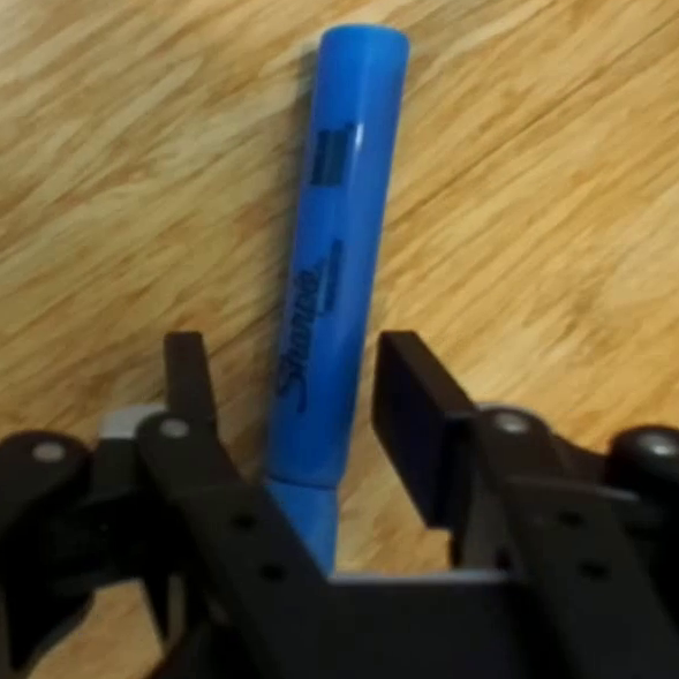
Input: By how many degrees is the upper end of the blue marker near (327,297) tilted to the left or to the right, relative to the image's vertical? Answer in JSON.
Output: {"direction": "right", "degrees": 9}
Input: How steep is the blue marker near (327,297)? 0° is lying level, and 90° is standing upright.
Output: 3°
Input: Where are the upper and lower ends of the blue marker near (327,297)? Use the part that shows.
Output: (369,25) and (286,564)
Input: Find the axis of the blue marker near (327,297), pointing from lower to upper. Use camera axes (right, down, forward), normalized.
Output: x=0.15, y=-0.99, z=-0.03
